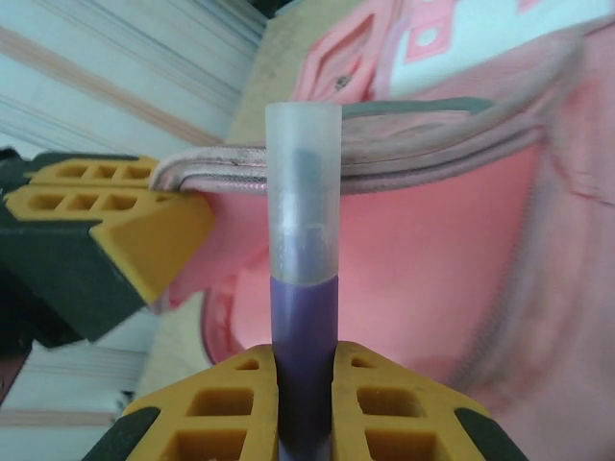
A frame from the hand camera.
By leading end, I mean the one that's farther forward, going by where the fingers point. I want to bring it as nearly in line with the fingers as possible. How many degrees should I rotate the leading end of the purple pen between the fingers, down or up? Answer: turn it down by 73°
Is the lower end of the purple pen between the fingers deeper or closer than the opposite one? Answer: deeper
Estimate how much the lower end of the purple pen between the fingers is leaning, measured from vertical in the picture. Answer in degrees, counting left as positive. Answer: 0
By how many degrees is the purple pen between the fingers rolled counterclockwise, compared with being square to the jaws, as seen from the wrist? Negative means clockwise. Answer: 0
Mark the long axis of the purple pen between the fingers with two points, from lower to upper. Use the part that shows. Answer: (x=305, y=460) and (x=305, y=103)
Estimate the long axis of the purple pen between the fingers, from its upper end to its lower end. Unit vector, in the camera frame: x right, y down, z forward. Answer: [0.00, 0.98, 0.18]
